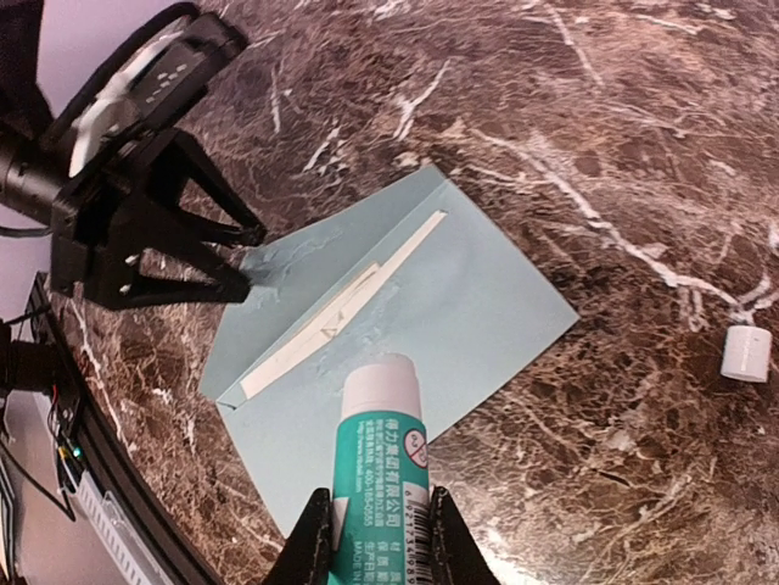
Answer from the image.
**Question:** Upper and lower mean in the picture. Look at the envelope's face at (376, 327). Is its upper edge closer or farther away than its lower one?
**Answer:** farther away

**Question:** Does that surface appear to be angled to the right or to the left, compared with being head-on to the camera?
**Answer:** left

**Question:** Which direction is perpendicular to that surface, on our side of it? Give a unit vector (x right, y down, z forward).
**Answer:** x=-0.40, y=-0.21, z=-0.89

